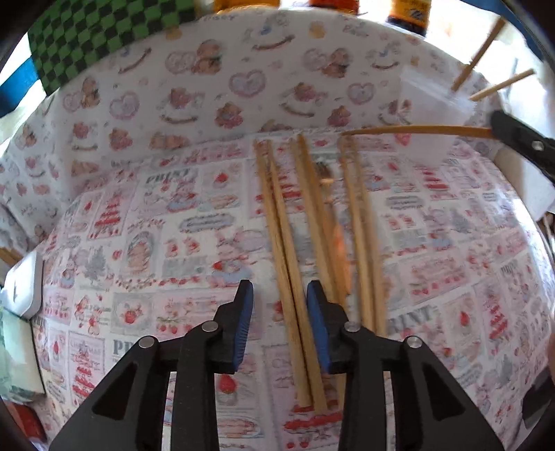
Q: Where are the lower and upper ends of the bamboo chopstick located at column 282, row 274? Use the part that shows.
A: column 306, row 406 and column 257, row 139
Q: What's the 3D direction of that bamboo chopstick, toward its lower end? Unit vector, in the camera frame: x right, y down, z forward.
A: [0.16, 0.81, -0.57]
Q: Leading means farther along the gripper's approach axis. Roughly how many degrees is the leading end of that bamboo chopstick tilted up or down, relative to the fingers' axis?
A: Up by 41°
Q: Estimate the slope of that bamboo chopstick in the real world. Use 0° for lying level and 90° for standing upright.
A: 0°
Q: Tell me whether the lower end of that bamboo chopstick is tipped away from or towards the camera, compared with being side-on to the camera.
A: Towards the camera
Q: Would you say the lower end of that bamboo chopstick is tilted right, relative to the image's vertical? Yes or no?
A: Yes
